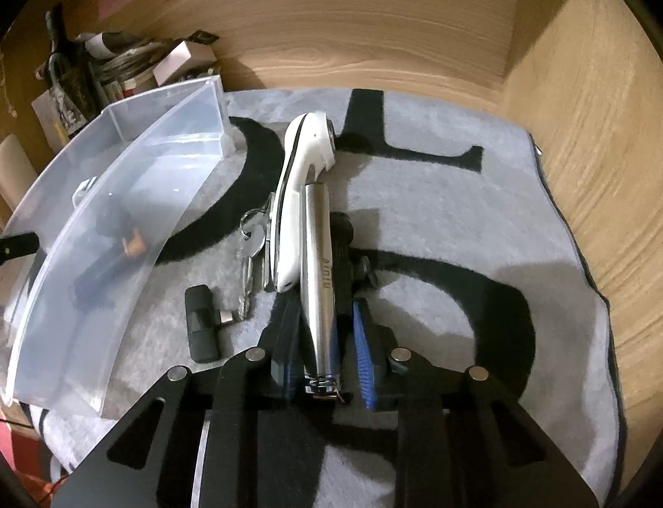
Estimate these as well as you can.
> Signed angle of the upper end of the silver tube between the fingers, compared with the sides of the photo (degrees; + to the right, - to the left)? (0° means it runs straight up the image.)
-3
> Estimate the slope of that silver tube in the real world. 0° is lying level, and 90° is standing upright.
7°
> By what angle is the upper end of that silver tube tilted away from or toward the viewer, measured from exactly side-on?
24° away
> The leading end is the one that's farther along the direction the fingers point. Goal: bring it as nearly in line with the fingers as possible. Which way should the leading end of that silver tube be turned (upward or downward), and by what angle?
Turn it 45° down
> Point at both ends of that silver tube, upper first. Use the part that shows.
(313, 182) and (325, 396)
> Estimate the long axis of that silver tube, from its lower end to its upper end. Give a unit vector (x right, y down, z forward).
[-0.07, -0.88, 0.46]
